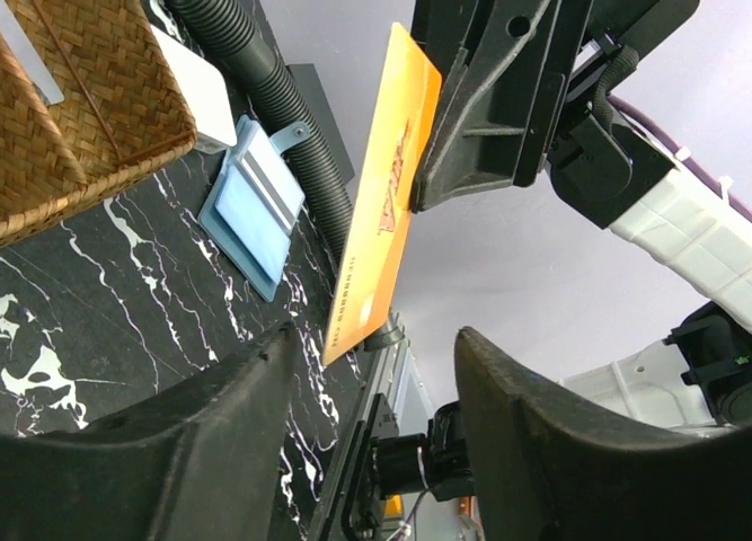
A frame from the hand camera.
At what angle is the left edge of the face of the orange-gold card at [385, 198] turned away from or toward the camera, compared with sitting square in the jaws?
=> Toward by 68°.
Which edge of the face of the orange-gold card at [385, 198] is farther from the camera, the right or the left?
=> Right.
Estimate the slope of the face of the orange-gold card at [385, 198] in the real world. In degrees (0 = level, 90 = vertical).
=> 27°.
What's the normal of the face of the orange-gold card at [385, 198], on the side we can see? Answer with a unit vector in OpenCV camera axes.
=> [0.92, 0.23, -0.30]
